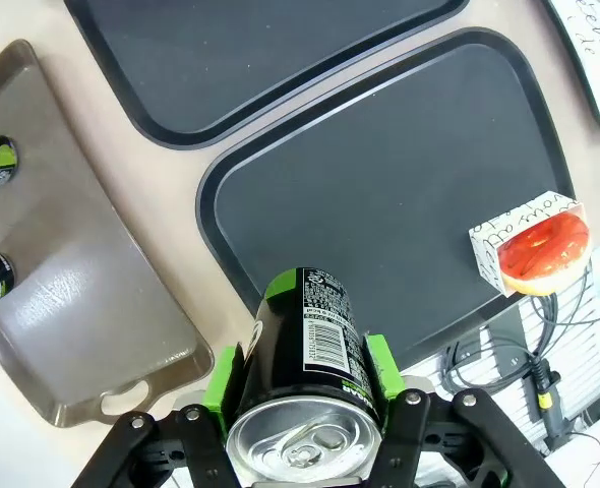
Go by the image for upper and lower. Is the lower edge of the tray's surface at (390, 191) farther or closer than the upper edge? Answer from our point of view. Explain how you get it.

Normal (right, down, forward): [0.03, 0.29, -0.96]
Result: Farther

